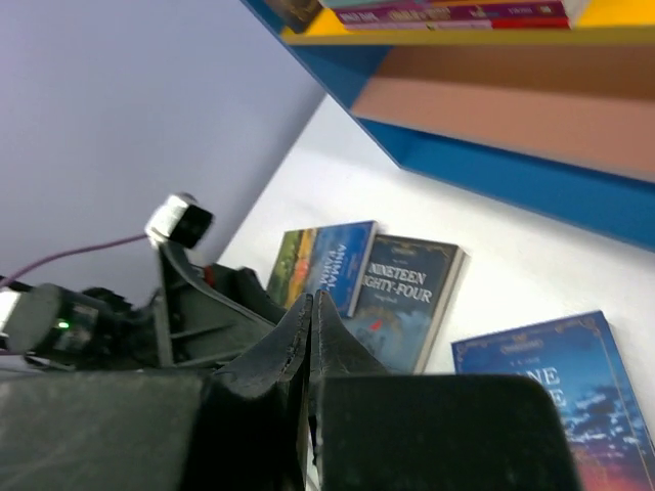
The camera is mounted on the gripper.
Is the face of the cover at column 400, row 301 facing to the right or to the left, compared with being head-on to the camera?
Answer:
left
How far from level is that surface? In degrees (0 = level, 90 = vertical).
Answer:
2°
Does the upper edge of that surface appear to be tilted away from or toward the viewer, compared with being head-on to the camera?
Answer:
away
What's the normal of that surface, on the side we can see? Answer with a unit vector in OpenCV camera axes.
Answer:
[-0.63, -0.40, -0.66]
